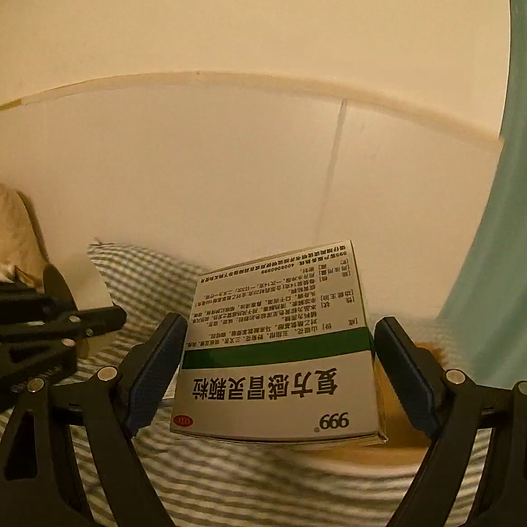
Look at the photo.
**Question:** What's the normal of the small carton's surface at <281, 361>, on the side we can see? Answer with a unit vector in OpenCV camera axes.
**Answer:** x=-0.39, y=-0.61, z=-0.69

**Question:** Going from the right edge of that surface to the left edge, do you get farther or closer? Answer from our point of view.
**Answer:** Farther

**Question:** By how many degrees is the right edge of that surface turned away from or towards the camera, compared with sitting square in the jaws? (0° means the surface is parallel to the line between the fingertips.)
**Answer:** Towards by 21°

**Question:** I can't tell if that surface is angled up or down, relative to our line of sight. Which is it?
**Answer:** Up

